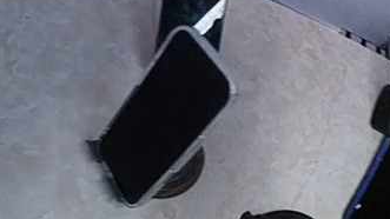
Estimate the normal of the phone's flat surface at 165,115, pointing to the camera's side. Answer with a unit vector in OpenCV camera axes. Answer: [-0.63, 0.05, -0.77]
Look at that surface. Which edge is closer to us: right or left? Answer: Right
